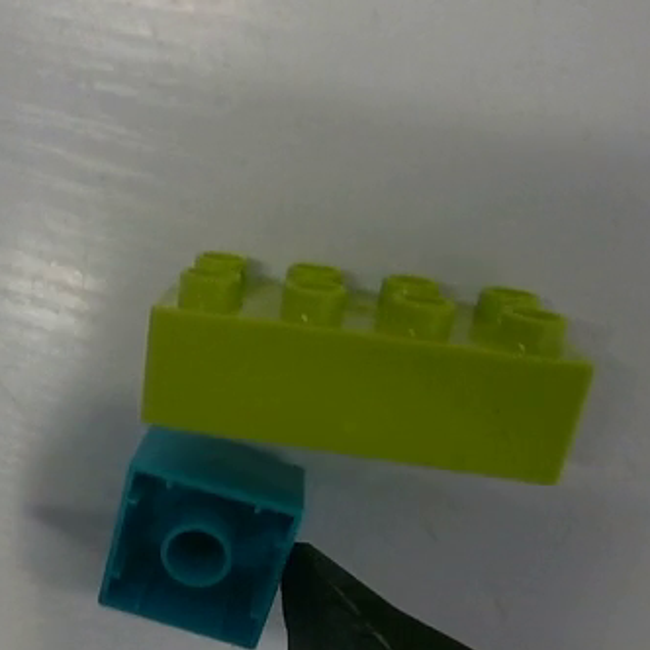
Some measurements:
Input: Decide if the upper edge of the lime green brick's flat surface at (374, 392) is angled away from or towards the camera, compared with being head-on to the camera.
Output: towards
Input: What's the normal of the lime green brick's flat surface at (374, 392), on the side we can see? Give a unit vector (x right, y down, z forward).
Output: (0.03, 0.21, -0.98)
